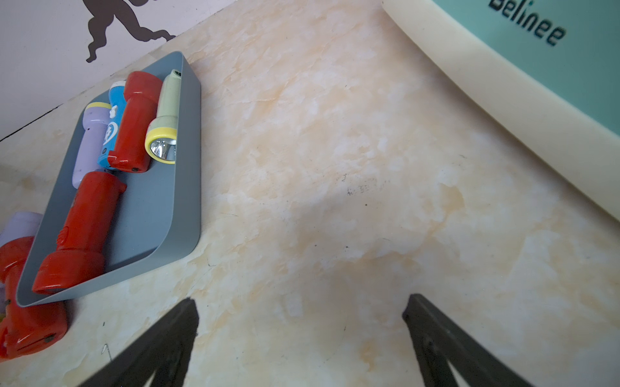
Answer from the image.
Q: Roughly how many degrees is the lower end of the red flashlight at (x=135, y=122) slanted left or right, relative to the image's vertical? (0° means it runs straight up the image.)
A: 13° left
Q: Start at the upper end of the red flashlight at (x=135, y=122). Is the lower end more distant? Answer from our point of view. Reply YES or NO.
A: NO
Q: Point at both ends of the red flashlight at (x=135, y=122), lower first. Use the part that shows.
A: (x=124, y=171) and (x=147, y=72)
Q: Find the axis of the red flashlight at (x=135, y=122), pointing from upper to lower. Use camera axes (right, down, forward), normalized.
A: x=0.02, y=0.96, z=-0.26
